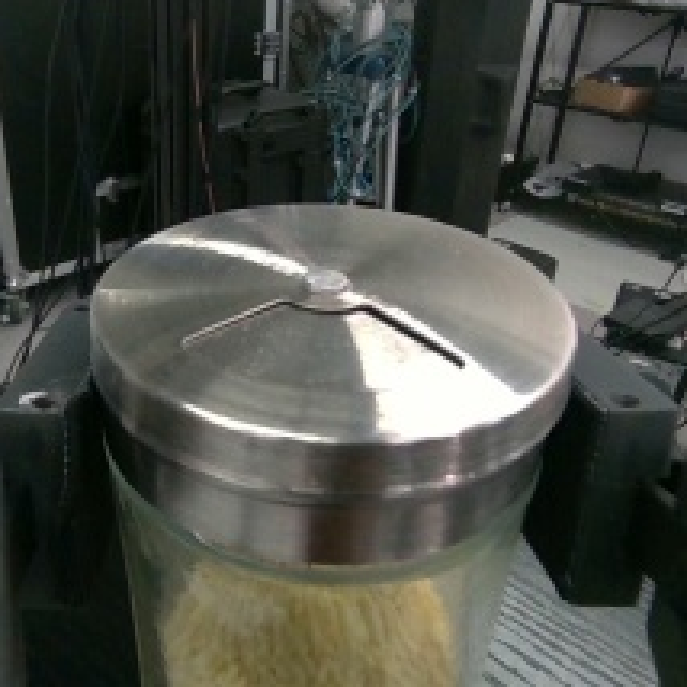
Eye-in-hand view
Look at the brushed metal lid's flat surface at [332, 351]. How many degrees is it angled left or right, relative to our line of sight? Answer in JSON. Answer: {"direction": "right", "degrees": 8}
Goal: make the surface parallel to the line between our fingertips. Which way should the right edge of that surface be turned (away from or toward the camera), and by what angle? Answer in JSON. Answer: {"turn": "none", "degrees": 0}
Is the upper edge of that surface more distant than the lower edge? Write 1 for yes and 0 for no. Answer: 1
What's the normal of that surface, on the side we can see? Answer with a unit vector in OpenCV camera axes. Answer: x=0.09, y=-0.81, z=-0.58
